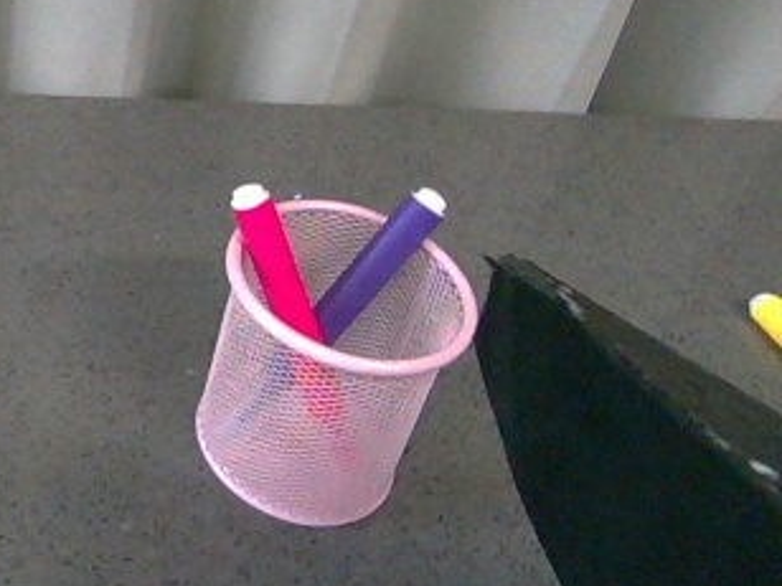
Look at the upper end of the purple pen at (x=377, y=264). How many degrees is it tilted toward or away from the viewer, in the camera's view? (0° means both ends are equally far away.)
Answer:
39 degrees toward
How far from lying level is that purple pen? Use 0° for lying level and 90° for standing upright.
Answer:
73 degrees
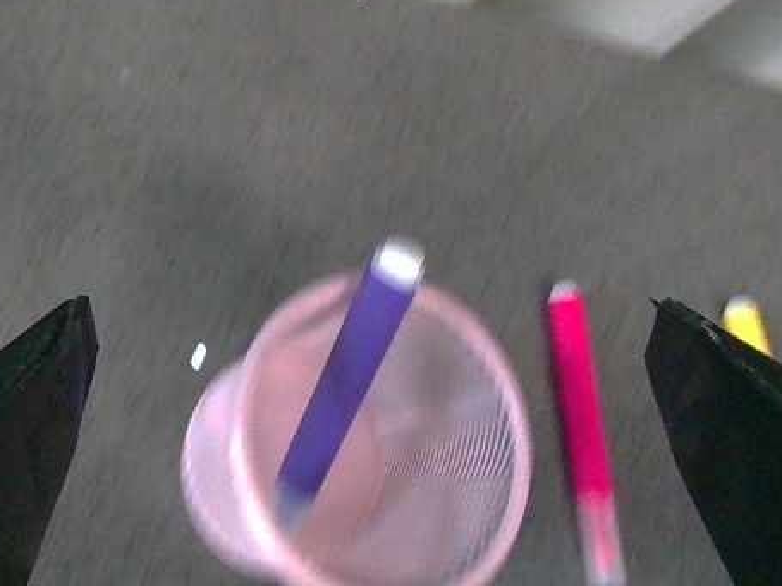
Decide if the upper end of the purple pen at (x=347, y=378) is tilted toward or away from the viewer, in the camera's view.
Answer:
Toward
